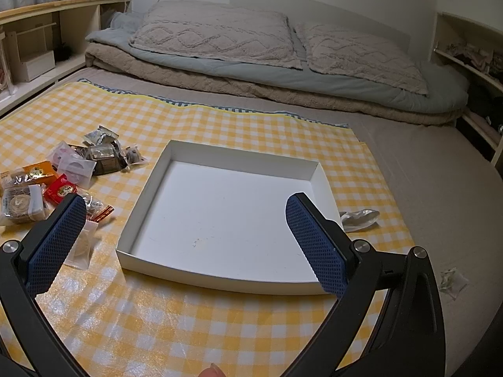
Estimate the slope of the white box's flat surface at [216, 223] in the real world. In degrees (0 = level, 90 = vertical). 0 deg
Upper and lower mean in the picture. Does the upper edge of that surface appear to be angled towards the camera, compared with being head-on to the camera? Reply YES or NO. NO
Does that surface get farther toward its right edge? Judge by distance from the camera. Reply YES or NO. YES
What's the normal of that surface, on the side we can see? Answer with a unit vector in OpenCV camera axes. [0.20, -0.71, -0.68]
